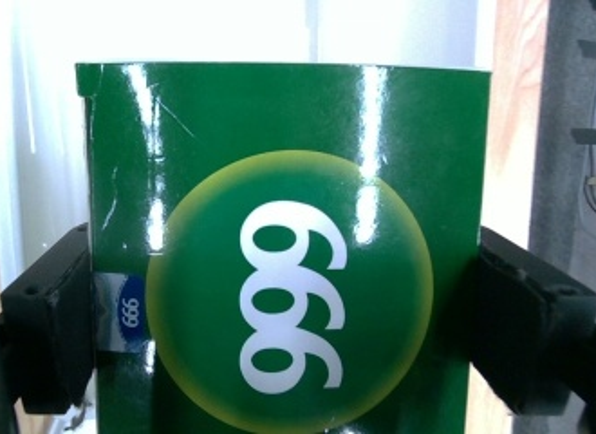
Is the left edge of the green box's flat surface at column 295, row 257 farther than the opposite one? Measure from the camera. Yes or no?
no
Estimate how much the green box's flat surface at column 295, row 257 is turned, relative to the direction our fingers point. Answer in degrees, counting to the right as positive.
2
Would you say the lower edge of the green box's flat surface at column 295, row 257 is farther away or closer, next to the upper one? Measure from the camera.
farther away
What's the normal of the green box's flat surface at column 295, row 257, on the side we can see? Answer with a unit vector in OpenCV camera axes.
(0.17, 0.13, -0.98)
